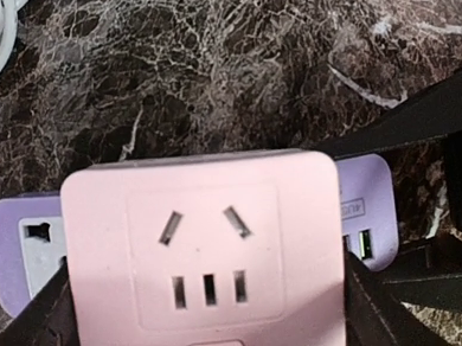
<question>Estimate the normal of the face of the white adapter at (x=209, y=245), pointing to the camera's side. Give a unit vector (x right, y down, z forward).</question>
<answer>(0.11, 0.07, -0.99)</answer>
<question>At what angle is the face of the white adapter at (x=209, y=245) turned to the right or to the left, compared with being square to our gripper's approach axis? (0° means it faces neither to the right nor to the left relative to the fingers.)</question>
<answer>To the right by 6°</answer>
